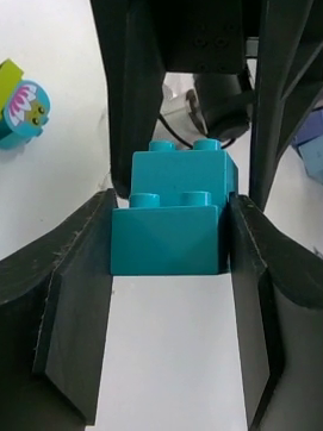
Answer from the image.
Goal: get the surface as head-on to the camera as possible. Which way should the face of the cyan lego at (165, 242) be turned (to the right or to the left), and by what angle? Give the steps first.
Normal (right, down, forward): (-0.22, -0.07, -0.97)
Result: Turn it right by 12 degrees.
